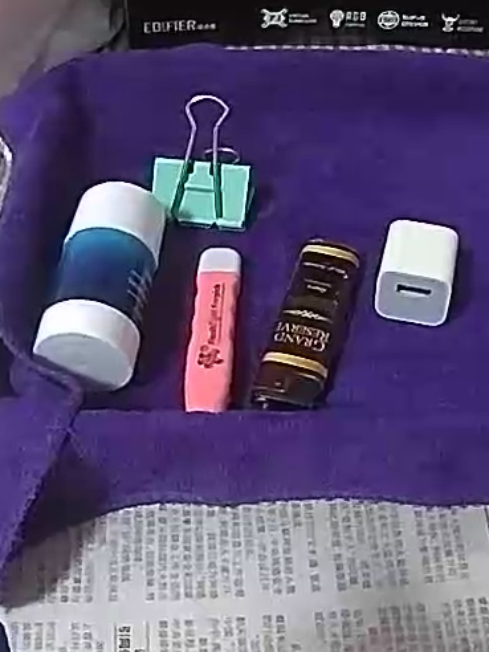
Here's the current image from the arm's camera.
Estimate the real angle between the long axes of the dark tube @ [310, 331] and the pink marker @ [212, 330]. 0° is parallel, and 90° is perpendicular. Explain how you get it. Ends: upper [343, 245]; lower [278, 416]
Axis, lower to upper (right, down, forward): x=0.32, y=-0.73, z=0.60
Other ends: upper [219, 248]; lower [206, 412]
Other axis, lower to upper: x=0.04, y=-0.77, z=0.63
Result: 17 deg
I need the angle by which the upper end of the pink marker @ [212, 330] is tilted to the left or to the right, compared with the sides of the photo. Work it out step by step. Ends: upper [219, 248]; lower [206, 412]
Result: 5 deg right
